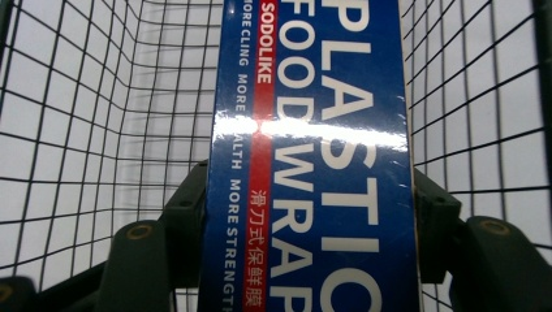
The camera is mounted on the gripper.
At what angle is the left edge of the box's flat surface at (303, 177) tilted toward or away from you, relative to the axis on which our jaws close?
0°.
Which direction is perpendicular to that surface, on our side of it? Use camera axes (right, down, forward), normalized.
(0.01, -0.20, -0.98)
